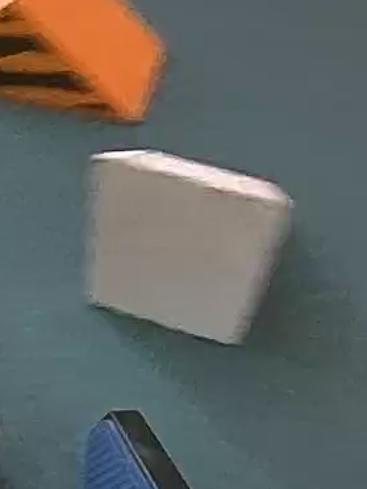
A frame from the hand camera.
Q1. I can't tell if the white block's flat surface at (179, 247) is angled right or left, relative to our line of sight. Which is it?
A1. left

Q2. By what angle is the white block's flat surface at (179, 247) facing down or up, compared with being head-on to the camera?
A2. 48° down

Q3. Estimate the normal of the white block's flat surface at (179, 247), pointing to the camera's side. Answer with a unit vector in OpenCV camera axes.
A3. x=-0.23, y=0.72, z=-0.66

